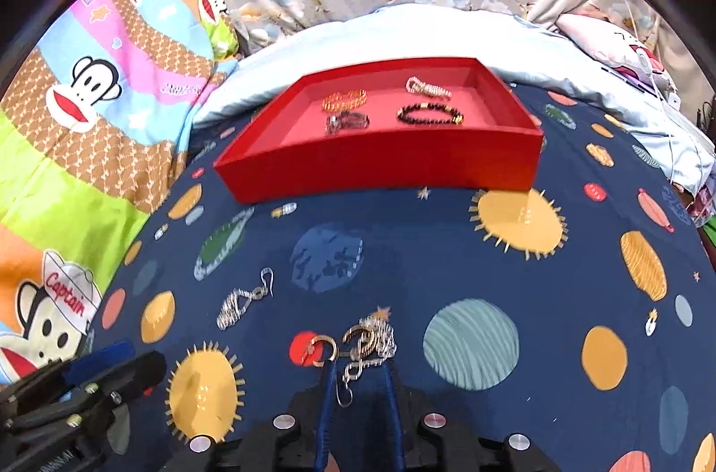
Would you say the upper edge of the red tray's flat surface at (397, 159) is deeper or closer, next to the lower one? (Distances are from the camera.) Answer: Closer
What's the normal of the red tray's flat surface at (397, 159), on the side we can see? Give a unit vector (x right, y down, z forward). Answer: x=-0.15, y=0.77, z=-0.62
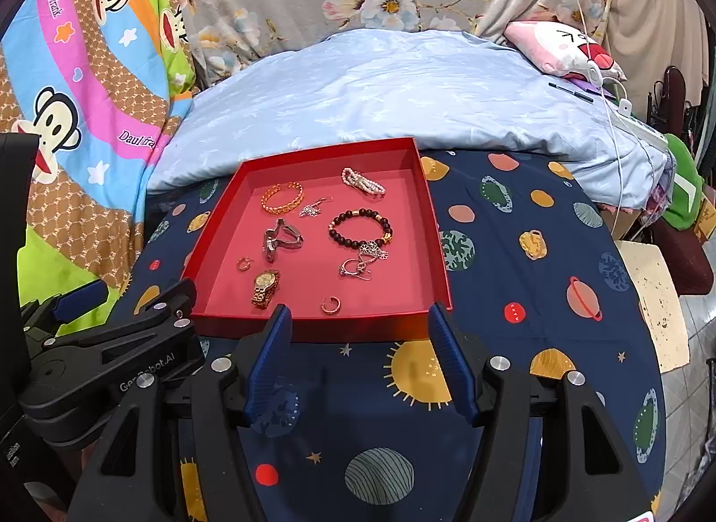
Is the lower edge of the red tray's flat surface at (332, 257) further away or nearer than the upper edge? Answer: Nearer
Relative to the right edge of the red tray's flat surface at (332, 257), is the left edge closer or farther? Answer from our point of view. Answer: Farther
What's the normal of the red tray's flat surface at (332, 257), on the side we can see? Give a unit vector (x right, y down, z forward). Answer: x=-0.15, y=-0.60, z=-0.79
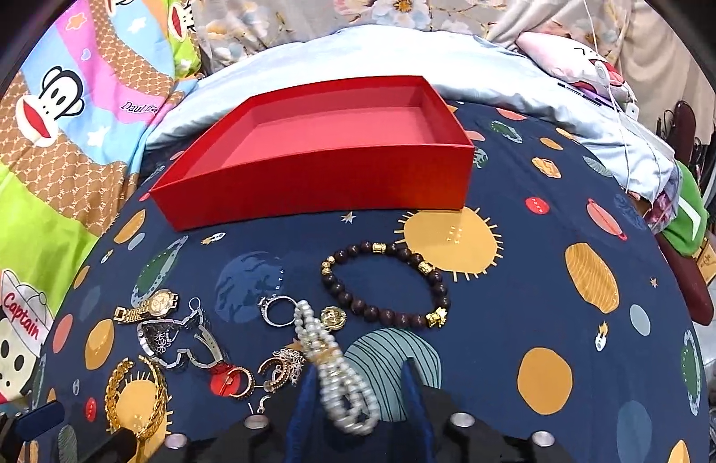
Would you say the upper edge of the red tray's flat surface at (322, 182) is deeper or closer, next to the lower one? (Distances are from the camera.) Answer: Closer
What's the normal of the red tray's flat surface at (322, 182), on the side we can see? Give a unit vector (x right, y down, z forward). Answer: x=-0.05, y=0.71, z=-0.70
